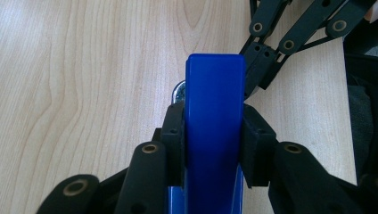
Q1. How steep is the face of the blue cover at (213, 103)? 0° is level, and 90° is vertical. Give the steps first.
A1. Normal (right, down, forward): [-0.04, -0.12, -0.99]
Up: [-0.04, -0.22, -0.98]
Result: 5°

